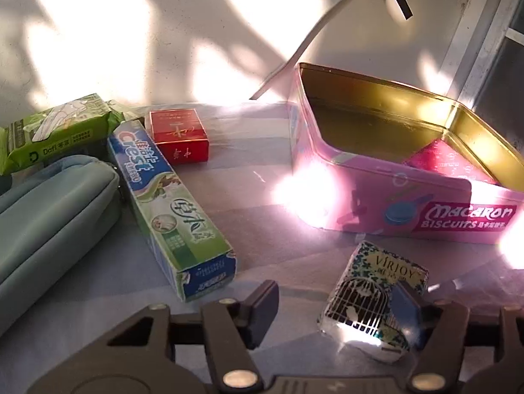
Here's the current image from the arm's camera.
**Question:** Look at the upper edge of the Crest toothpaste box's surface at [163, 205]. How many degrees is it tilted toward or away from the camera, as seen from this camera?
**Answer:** 51 degrees away.

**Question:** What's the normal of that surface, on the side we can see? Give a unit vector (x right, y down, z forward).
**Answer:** [0.12, -0.79, -0.61]

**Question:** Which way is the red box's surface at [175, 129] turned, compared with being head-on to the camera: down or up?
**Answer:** Up.

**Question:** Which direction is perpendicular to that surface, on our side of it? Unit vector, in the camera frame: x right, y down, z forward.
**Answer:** [0.13, -0.81, -0.57]

